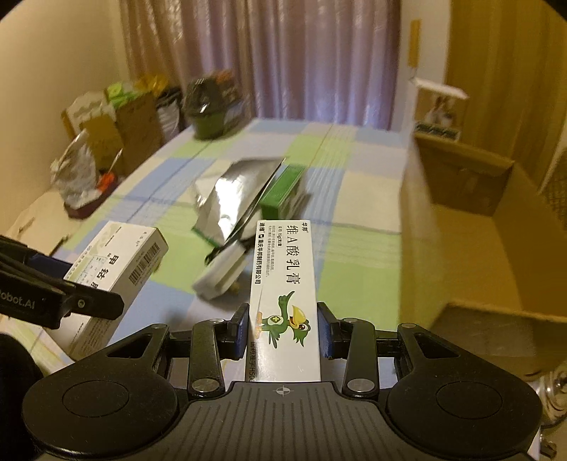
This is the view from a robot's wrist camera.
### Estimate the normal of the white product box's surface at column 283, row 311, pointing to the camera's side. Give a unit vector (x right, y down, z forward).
x=-0.03, y=-0.70, z=-0.71

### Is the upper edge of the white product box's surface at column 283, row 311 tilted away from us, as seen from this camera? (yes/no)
Yes

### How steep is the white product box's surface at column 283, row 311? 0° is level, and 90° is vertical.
3 deg

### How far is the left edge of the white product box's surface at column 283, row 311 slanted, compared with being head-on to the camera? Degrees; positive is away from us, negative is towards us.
2

